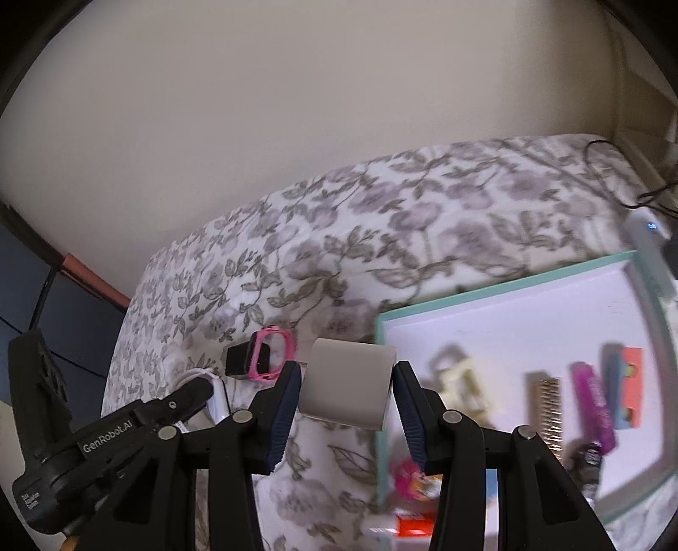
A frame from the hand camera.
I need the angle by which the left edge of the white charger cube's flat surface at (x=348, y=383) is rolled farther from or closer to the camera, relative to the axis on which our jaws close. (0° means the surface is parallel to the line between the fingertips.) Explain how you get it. Normal (right, down, forward): (-0.22, -0.47, -0.85)
Line between the fingertips: (1.00, 0.00, -0.02)
Result: Farther by 12°
